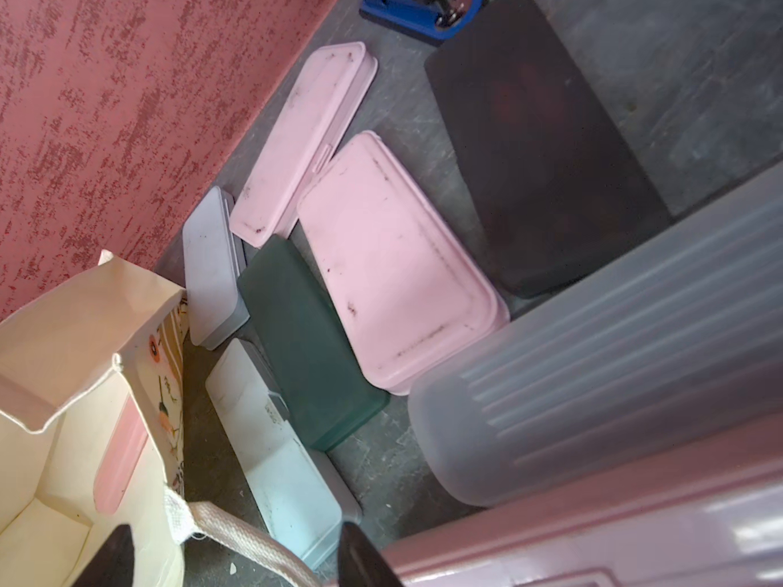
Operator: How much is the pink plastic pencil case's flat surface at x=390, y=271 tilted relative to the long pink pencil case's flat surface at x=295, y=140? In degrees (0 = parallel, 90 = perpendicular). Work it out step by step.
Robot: Normal (right, down, forward): [-0.46, -0.36, -0.81]
Other normal: [-0.46, -0.34, -0.82]
Result: 2 degrees
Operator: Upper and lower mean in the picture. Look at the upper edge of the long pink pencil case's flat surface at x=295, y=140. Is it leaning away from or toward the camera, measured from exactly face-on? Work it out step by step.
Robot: Normal (right, down, forward): [-0.46, -0.34, -0.82]
Result: Away
